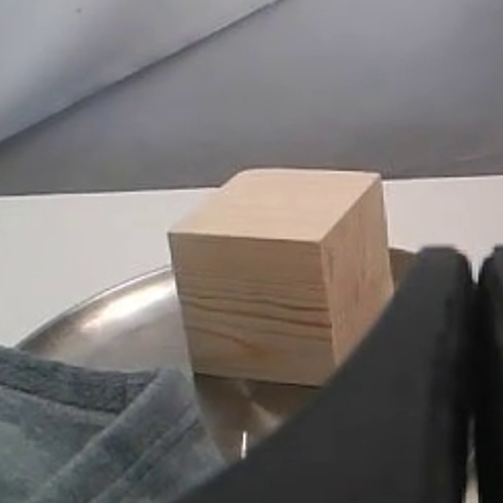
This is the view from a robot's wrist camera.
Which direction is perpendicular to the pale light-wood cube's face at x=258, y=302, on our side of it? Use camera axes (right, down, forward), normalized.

[-0.45, 0.47, -0.76]

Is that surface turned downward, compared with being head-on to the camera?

Yes.

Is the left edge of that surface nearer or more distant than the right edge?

More distant.

